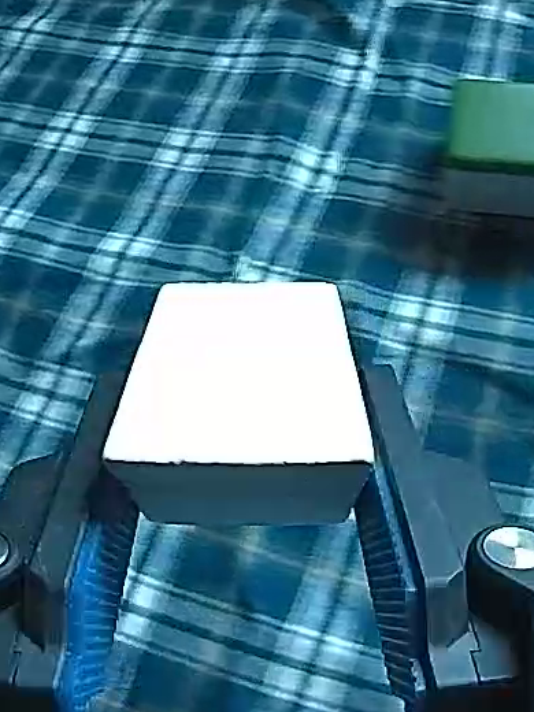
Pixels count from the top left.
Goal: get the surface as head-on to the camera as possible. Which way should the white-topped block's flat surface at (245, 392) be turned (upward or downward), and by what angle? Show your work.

Normal (right, down, forward): x=-0.04, y=-0.80, z=-0.60
Result: turn it downward by 51°

